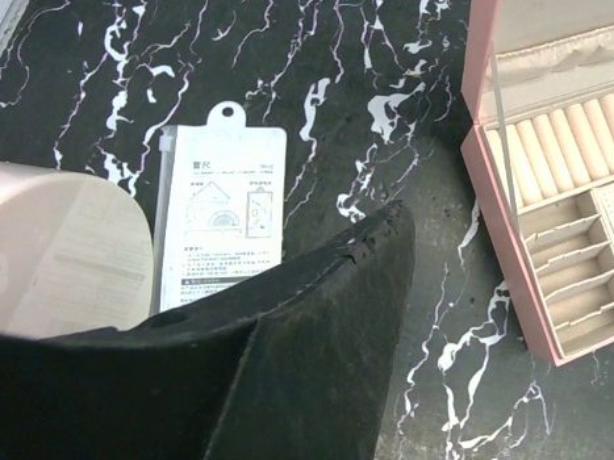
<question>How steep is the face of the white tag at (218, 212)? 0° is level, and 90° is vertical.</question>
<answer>2°</answer>
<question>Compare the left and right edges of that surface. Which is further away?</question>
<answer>the left edge</answer>
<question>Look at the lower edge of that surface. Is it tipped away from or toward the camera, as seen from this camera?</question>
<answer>toward the camera</answer>
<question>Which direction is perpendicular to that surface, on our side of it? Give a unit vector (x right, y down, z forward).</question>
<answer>x=-0.13, y=-0.12, z=-0.98</answer>
